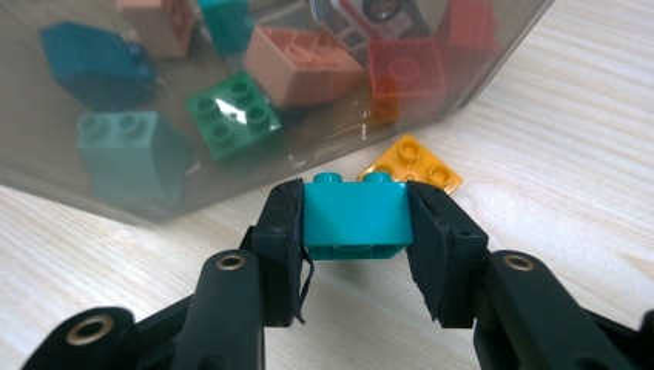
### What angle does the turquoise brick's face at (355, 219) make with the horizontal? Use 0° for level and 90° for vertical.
3°

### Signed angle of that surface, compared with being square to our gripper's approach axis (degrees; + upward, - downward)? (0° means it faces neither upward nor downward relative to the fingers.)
40

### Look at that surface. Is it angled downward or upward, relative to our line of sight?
up

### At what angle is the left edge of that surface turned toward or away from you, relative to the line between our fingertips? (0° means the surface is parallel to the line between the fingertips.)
toward by 1°

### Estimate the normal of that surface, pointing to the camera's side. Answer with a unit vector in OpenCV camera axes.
(0.02, -0.37, -0.93)

